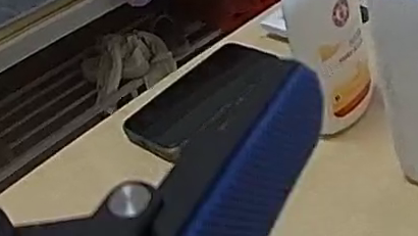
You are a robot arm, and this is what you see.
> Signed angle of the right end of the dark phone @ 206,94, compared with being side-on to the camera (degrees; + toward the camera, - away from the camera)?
-29
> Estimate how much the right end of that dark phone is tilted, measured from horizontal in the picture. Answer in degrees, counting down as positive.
-38
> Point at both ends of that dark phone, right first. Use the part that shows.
277,40 and 136,149
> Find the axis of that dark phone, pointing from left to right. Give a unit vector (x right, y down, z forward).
x=0.70, y=-0.56, z=0.46
